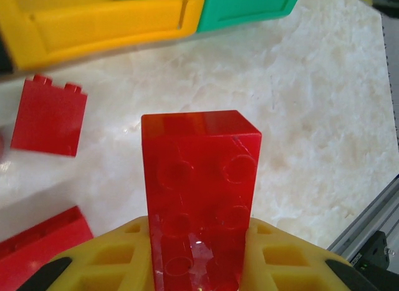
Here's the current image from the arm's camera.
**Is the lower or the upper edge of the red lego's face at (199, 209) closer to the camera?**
upper

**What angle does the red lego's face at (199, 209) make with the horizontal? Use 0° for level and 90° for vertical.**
31°

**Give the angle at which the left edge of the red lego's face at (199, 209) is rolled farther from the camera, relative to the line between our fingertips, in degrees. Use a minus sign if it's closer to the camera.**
-9

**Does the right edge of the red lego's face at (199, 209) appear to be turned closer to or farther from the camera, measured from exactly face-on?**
farther

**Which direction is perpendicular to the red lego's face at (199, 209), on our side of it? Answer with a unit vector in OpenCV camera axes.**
x=0.16, y=0.37, z=-0.91

